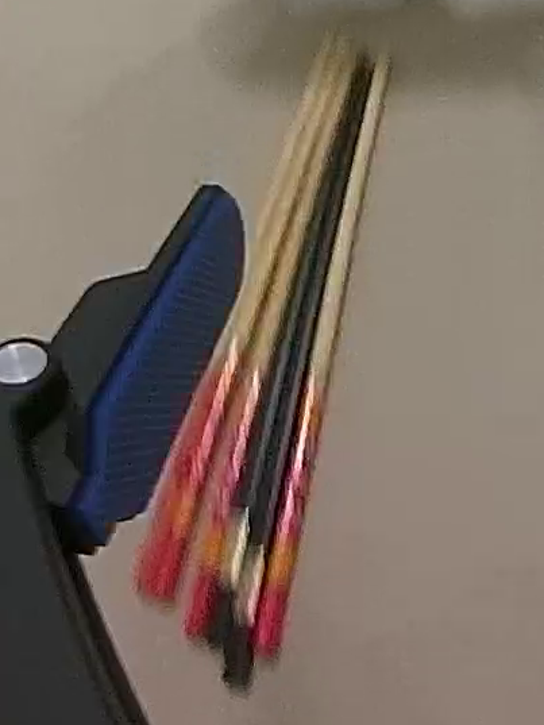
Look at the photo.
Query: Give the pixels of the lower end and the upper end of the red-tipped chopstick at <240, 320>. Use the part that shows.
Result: <148, 598> and <346, 38>
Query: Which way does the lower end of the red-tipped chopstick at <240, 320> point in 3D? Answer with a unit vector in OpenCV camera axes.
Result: x=-0.29, y=0.87, z=-0.39
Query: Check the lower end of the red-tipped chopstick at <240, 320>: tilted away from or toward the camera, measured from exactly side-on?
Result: toward the camera
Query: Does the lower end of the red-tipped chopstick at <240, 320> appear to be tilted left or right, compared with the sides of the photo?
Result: left
